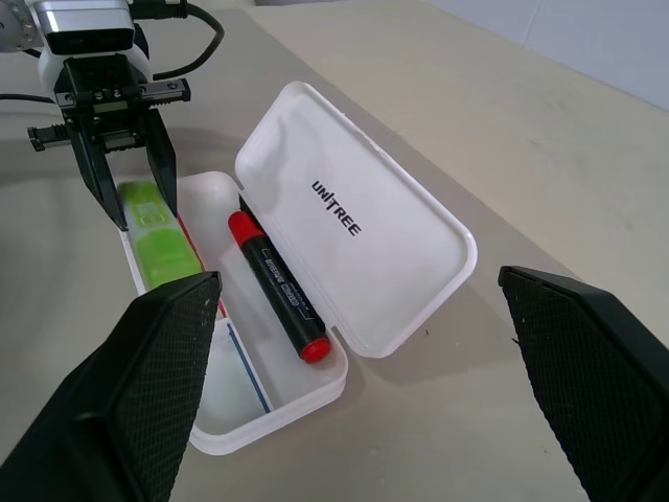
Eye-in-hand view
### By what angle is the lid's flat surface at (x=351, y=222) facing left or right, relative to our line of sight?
left by 37 degrees

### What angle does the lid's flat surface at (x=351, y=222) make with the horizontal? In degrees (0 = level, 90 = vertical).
53 degrees

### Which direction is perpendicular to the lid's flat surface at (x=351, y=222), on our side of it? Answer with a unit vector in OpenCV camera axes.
[-0.61, -0.18, -0.77]

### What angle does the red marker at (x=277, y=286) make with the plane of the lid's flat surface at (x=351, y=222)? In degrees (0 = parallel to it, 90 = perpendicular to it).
1 degree

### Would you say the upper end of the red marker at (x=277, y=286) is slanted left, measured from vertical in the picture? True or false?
true

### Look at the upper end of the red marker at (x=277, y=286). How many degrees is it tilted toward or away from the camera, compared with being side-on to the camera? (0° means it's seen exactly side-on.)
away by 36 degrees

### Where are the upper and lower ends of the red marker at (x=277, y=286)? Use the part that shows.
(x=235, y=212) and (x=320, y=360)

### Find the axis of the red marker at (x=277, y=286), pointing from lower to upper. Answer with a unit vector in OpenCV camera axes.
[-0.49, -0.66, 0.57]

